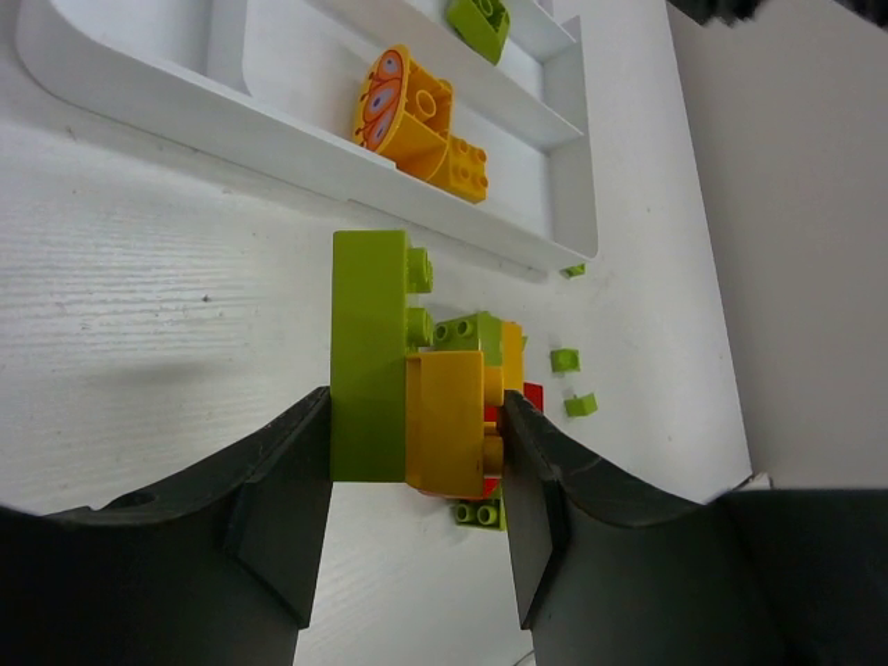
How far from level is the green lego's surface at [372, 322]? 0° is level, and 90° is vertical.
47 degrees
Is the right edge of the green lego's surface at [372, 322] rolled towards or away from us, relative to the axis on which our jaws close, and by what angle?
2 degrees towards us
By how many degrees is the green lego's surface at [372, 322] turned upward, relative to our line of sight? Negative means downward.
11
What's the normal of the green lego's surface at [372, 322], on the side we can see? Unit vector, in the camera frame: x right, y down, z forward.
x=-0.04, y=-0.18, z=-0.98
